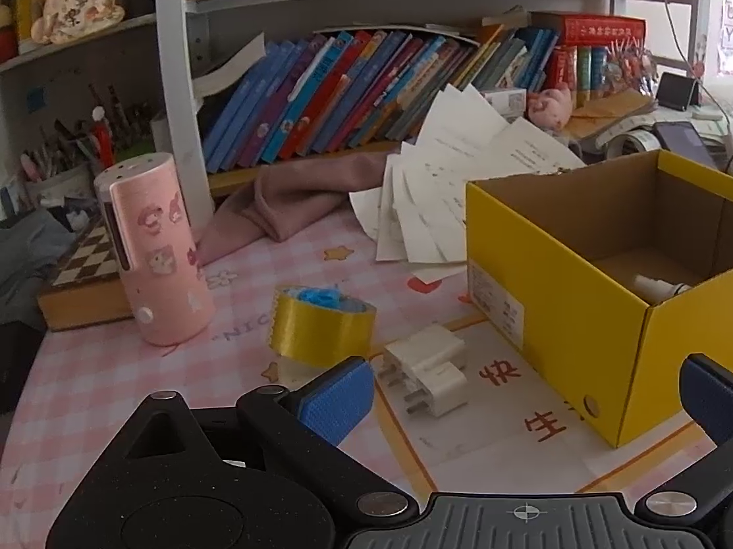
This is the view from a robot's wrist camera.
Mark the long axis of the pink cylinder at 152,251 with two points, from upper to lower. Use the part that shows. 129,159 and 184,341
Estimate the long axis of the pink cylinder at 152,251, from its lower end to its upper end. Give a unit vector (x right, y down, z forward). (-0.13, -0.86, -0.50)
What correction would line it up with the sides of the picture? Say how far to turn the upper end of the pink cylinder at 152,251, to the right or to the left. turn it to the right by 17 deg
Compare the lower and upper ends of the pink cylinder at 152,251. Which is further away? the lower end
